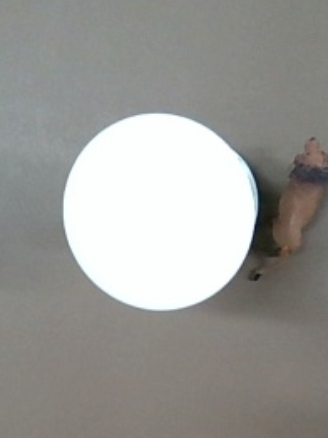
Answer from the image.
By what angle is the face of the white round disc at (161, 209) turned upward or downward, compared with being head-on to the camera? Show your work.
Normal (right, down, forward): [0.11, -0.07, -0.99]
Result: Up by 5 degrees

